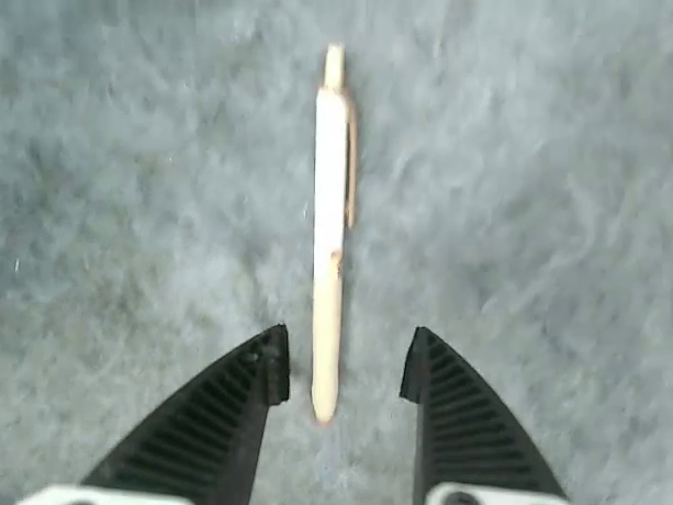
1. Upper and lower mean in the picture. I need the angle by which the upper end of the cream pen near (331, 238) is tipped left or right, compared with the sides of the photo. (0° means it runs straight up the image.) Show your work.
Ends: upper (340, 44); lower (323, 423)
Result: Right by 3 degrees.
